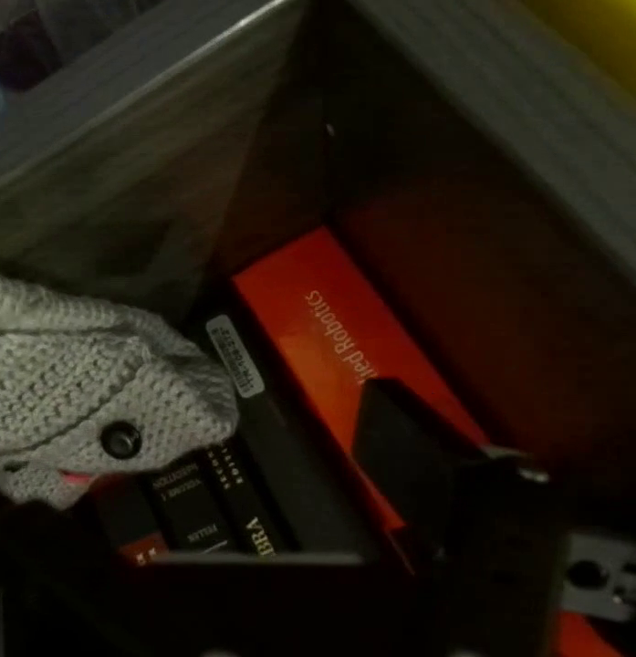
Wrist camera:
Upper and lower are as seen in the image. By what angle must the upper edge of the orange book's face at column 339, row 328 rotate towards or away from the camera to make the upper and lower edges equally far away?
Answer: Turn it towards the camera by 19°
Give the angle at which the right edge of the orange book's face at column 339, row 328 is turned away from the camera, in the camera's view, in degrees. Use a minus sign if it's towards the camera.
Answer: -1
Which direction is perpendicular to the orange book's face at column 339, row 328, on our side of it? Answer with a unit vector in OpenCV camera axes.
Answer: [-0.04, -0.32, -0.95]
